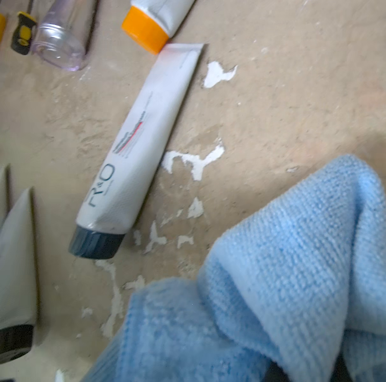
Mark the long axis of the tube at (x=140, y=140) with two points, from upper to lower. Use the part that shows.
(x=188, y=32) and (x=89, y=258)
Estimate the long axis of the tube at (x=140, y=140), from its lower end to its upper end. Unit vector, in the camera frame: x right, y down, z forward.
[0.34, -0.94, 0.01]
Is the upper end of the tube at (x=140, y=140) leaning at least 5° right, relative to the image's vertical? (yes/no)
Yes.
